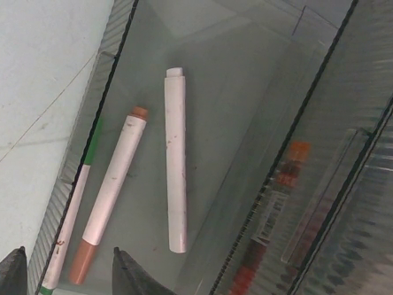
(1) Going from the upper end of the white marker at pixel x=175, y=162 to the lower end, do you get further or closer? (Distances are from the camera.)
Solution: Further
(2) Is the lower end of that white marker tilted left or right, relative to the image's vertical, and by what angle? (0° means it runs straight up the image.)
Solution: Right by 1 deg
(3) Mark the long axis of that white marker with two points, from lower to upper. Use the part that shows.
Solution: x=176, y=252 and x=174, y=68
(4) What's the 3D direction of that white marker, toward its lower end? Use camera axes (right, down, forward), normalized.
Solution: x=0.02, y=0.99, z=0.12
